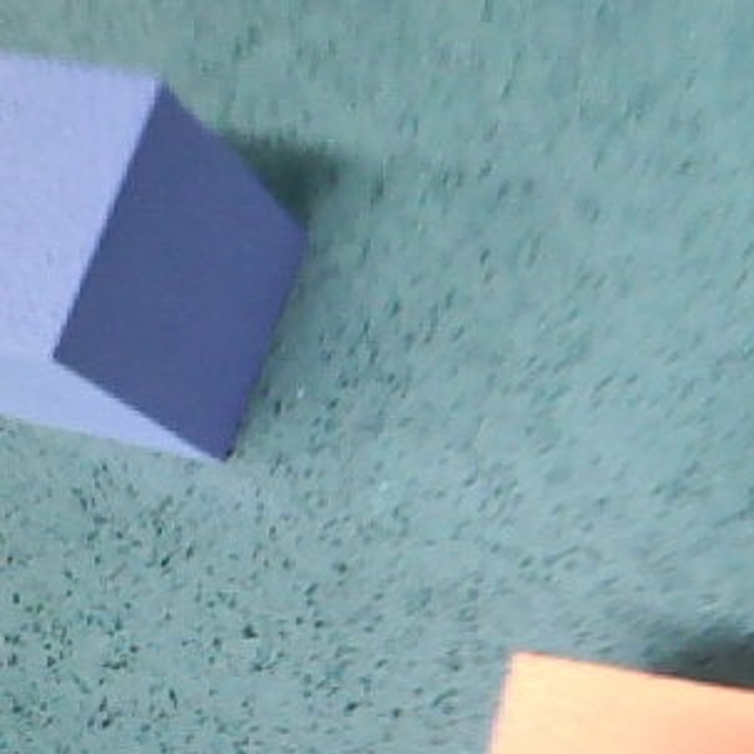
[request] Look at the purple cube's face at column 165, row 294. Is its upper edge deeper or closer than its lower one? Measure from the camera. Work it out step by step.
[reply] Normal (right, down, forward): [0.87, 0.19, -0.46]
Result: Closer.
